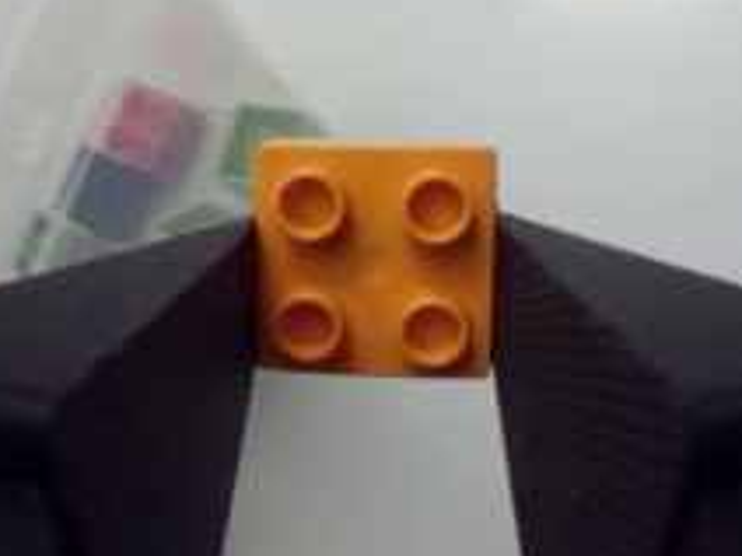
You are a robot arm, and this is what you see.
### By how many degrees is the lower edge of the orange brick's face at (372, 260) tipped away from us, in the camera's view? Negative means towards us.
8

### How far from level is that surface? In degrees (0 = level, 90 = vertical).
26 deg.

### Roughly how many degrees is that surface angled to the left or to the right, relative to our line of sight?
To the left by 2 deg.

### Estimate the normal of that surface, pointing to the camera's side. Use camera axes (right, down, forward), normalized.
[-0.03, 0.16, -0.99]

